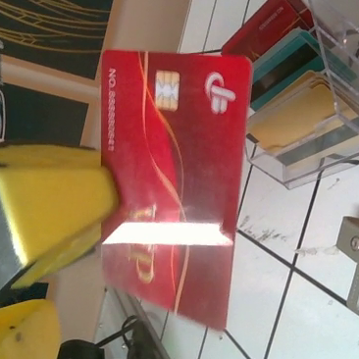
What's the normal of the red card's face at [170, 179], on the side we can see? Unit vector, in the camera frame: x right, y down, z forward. x=-0.56, y=0.18, z=-0.81
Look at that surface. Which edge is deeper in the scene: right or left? Left
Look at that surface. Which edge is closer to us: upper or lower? Upper
